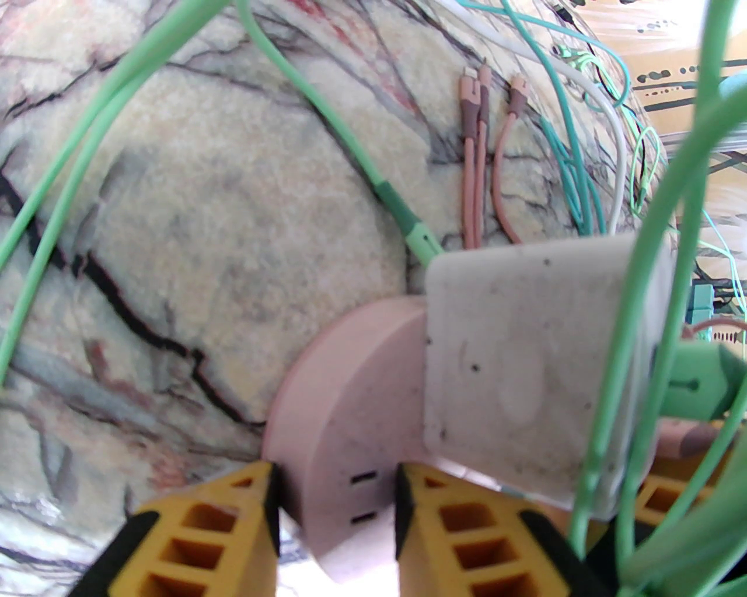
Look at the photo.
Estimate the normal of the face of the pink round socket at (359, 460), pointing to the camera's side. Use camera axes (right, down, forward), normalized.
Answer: (0.55, -0.01, -0.83)
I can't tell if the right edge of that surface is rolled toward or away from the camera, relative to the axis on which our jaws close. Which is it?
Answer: Away.
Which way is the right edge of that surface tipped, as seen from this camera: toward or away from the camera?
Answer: Away.
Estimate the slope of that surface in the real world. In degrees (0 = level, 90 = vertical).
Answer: 3°.
